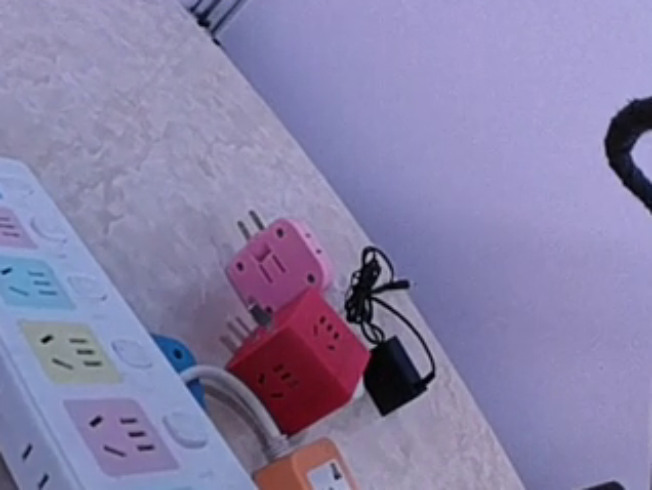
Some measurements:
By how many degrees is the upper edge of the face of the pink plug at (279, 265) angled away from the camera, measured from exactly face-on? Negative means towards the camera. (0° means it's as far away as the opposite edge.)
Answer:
-2
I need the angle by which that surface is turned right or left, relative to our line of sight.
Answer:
left by 28 degrees
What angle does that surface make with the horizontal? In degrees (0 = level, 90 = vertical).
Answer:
85 degrees
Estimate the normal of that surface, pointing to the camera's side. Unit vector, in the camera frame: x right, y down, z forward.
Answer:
(-0.42, 0.01, -0.91)
